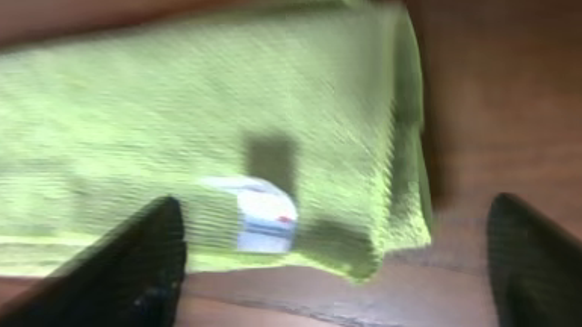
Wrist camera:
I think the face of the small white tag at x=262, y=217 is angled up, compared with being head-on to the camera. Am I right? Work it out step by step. Normal (right, down, forward): (-0.44, 0.15, -0.89)
Result: no
